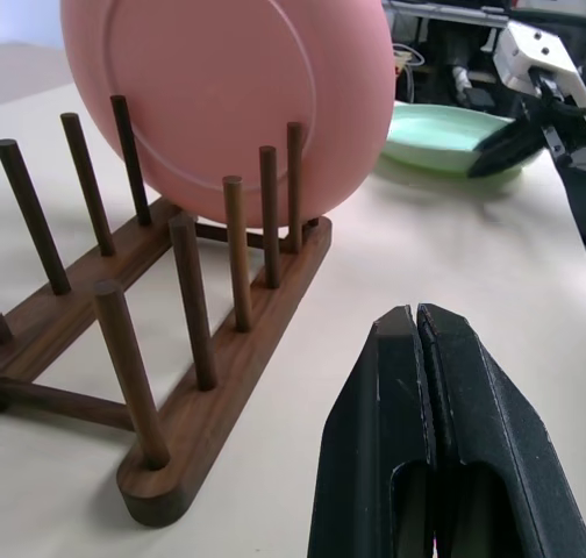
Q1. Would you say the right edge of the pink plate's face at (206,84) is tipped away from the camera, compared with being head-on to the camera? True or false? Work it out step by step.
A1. Normal (right, down, forward): x=-0.32, y=0.57, z=-0.76
Result: False

